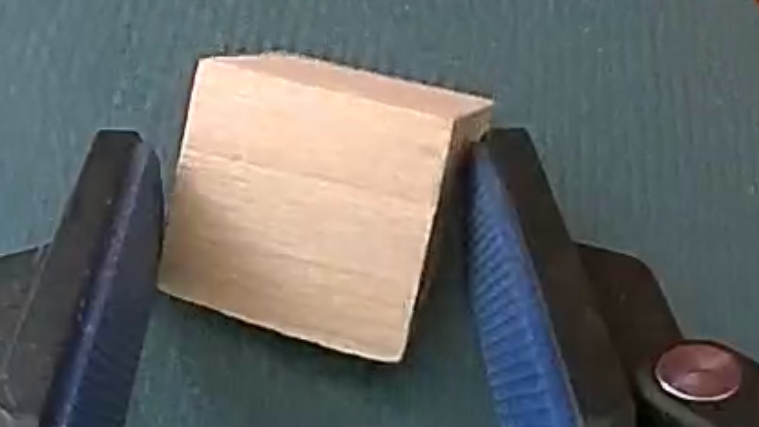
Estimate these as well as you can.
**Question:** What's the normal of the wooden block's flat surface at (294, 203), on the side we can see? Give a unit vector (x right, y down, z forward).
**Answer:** (-0.32, 0.18, -0.93)

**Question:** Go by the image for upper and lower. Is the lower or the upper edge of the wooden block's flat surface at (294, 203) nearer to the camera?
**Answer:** the upper edge

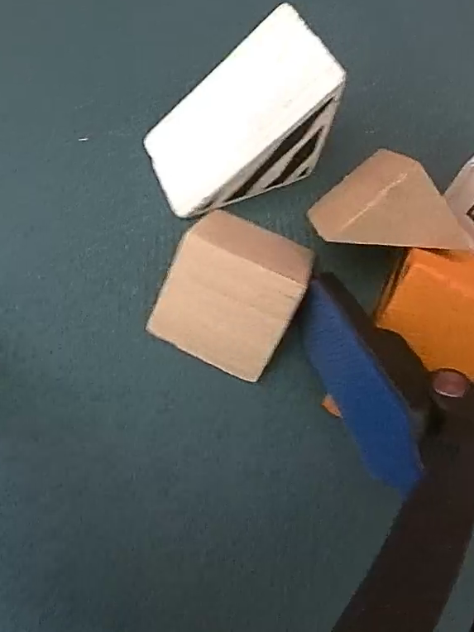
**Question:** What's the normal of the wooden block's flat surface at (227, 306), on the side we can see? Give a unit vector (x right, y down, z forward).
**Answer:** (-0.28, 0.45, -0.85)

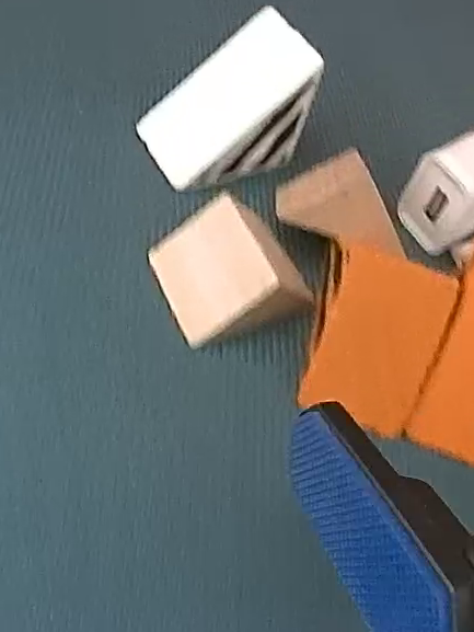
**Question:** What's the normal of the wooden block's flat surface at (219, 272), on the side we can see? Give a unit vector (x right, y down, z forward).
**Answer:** (-0.42, -0.17, -0.89)

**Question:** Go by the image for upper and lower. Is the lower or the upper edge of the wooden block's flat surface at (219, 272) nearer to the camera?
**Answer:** the lower edge

